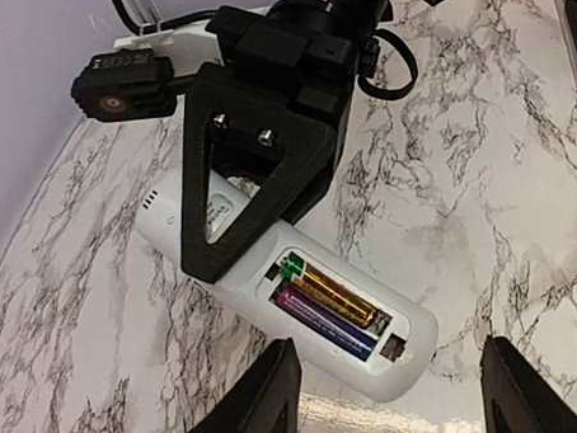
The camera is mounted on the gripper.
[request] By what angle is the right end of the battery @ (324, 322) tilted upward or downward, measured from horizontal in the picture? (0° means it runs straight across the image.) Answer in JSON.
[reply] {"direction": "down", "degrees": 33}
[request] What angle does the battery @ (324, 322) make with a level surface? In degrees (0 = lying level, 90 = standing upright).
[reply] 25°
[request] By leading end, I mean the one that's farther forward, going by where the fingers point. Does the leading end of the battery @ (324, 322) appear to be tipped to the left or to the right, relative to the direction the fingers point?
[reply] left
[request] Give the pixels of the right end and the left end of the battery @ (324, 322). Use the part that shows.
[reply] (372, 352) and (277, 290)
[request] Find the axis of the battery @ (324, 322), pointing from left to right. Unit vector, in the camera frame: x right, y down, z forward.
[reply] x=0.81, y=0.56, z=-0.20
